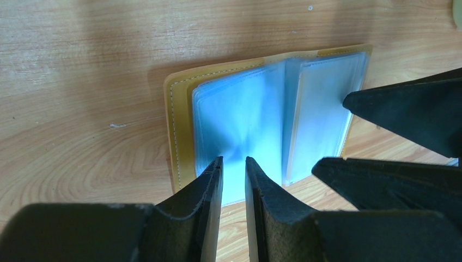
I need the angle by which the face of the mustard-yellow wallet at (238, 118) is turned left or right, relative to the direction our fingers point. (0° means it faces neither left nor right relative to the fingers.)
Right by 27°
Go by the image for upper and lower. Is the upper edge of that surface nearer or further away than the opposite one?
Nearer
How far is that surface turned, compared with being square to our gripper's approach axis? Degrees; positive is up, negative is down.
22
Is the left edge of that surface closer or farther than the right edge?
Closer
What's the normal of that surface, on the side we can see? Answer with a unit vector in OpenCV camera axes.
x=0.41, y=0.43, z=-0.80
